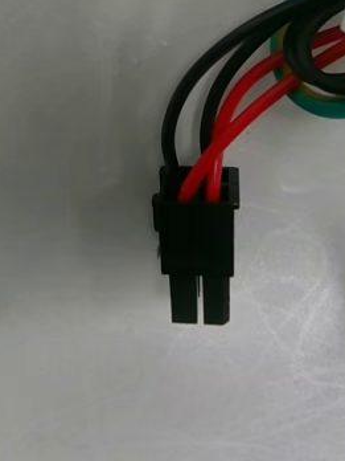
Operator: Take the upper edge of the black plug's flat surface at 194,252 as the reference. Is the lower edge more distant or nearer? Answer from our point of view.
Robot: More distant
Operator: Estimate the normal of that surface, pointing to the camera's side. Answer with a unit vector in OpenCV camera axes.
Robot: (-0.03, 0.60, -0.80)
